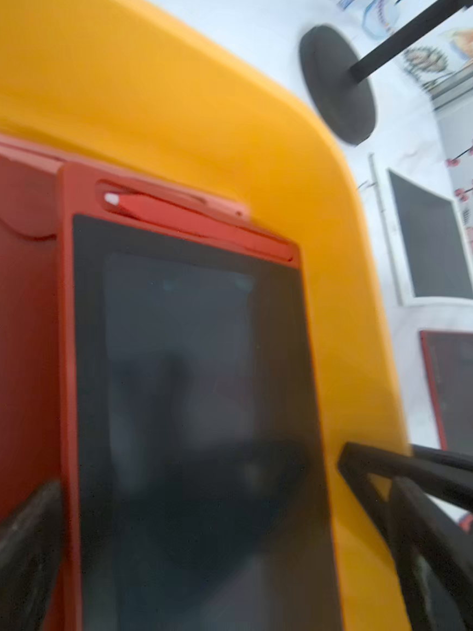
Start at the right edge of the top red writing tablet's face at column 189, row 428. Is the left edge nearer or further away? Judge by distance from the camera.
Nearer.
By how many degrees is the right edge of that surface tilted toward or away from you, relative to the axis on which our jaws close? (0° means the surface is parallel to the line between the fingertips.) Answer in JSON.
{"direction": "away", "degrees": 44}
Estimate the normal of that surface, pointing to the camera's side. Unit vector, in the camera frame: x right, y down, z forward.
[0.70, -0.20, -0.68]
